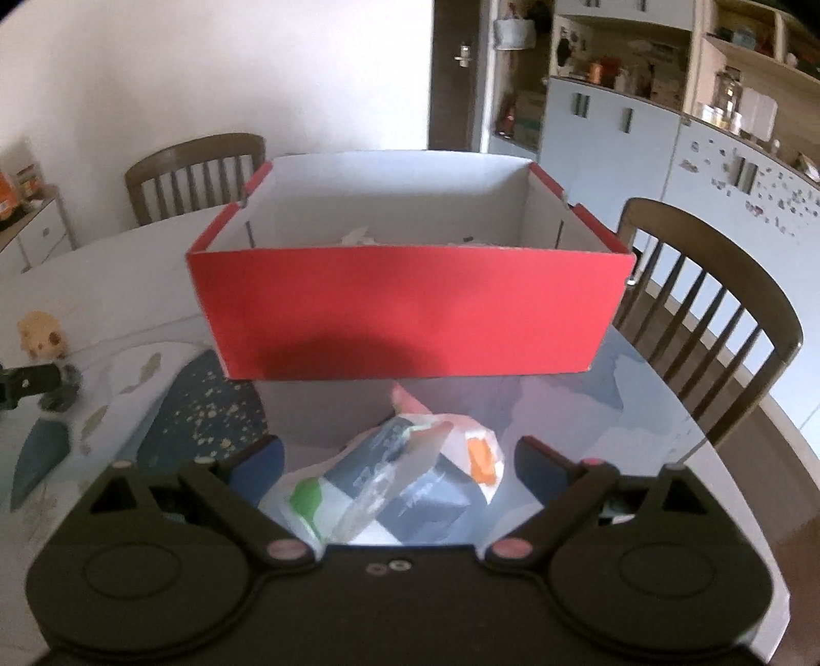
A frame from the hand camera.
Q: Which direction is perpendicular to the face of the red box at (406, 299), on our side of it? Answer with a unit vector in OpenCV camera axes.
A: [0.06, 0.69, -0.72]
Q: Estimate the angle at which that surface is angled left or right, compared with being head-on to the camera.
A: Right by 4 deg.
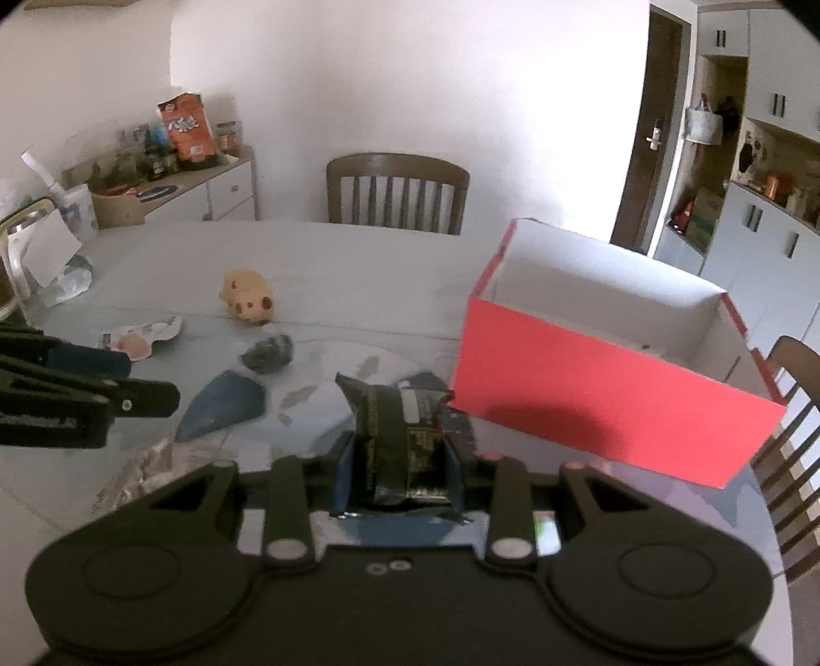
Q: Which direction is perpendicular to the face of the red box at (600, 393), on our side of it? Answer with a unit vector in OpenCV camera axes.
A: [-0.39, 0.56, -0.73]
